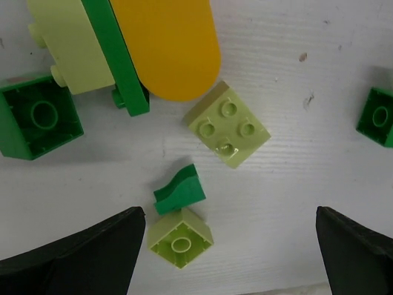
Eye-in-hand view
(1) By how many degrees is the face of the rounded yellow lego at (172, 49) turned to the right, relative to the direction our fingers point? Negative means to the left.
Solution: 16
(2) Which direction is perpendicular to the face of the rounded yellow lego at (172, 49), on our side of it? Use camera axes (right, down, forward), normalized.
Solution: x=0.13, y=0.40, z=-0.90
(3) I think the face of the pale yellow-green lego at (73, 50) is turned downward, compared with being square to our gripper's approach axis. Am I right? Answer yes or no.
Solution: no
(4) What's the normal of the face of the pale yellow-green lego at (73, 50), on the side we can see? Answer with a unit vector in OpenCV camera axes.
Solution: x=0.13, y=0.40, z=-0.91
